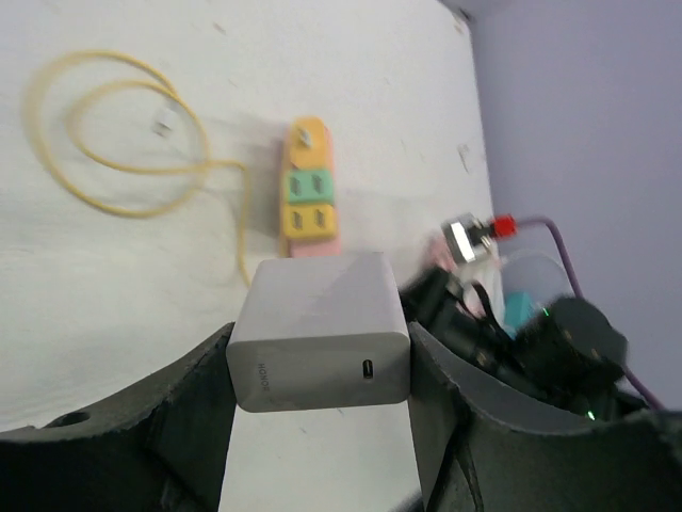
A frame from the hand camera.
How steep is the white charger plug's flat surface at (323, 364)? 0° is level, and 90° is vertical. 54 degrees
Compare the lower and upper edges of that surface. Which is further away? lower
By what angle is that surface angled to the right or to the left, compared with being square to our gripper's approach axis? 1 degree right
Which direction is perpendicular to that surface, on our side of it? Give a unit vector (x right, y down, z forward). [0.01, 0.39, -0.92]
